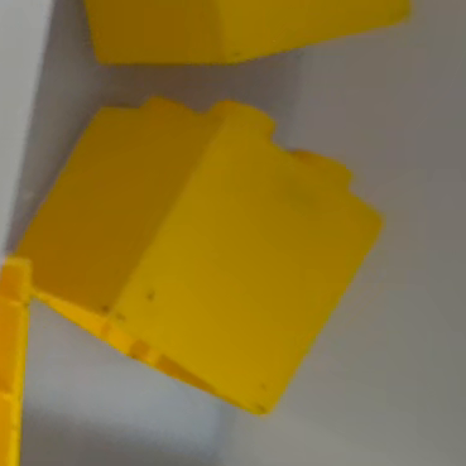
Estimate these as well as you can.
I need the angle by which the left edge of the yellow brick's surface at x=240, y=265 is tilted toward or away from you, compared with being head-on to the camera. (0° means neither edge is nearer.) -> 38° toward me
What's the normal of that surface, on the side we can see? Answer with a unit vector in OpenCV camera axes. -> x=0.60, y=0.13, z=-0.79
